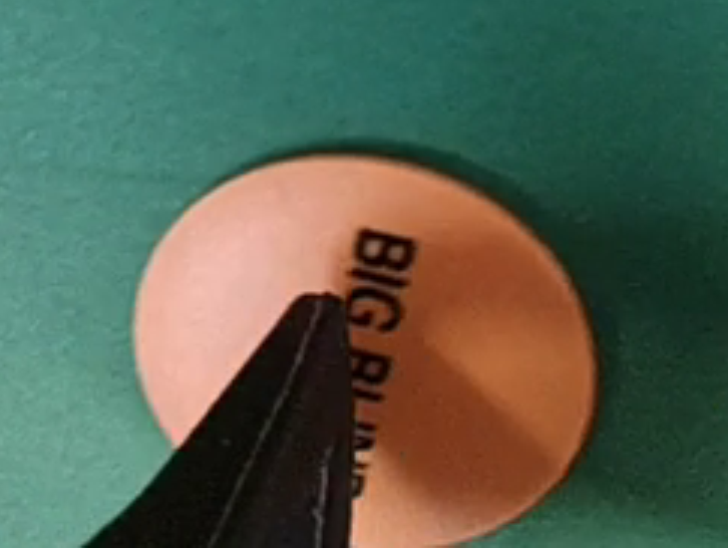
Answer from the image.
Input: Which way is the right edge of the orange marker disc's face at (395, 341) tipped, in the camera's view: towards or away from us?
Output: towards us
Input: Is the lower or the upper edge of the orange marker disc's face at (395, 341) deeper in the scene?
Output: the lower edge
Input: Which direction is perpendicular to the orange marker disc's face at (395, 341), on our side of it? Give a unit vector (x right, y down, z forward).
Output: (-0.18, 0.38, -0.91)
